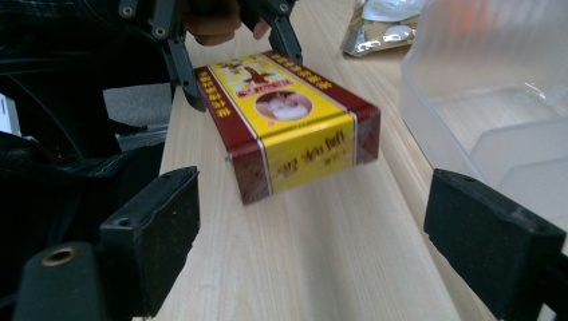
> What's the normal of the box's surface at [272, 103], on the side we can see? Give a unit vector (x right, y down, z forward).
[-0.10, -0.80, -0.59]
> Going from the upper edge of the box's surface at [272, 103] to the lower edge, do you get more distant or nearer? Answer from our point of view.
nearer
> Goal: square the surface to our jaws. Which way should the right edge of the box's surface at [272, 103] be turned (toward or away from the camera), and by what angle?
turn it 6 degrees away from the camera
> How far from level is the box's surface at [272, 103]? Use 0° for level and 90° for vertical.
13 degrees
